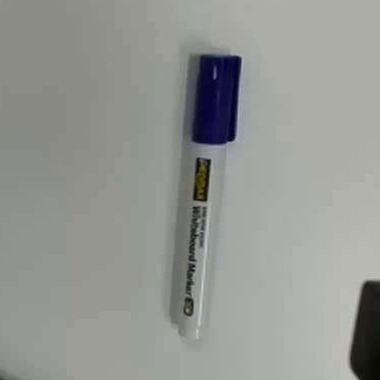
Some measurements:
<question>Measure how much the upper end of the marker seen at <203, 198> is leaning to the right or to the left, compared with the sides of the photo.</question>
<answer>To the right by 6°</answer>
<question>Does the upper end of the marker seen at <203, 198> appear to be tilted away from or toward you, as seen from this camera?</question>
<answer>Toward me</answer>
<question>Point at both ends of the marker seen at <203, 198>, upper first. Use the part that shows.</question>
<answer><218, 55> and <187, 338></answer>
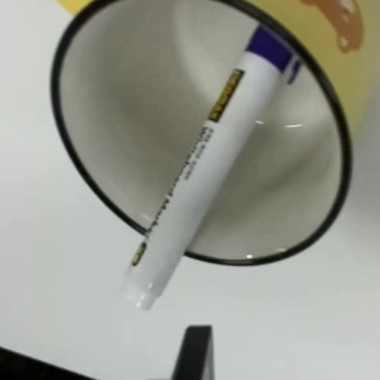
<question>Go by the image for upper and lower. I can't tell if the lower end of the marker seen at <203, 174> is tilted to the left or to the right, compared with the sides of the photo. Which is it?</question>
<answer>To the left</answer>
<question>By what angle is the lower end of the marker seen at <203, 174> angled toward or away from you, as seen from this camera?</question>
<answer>Toward me by 14°</answer>
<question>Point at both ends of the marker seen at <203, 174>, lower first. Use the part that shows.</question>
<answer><133, 305> and <276, 35></answer>
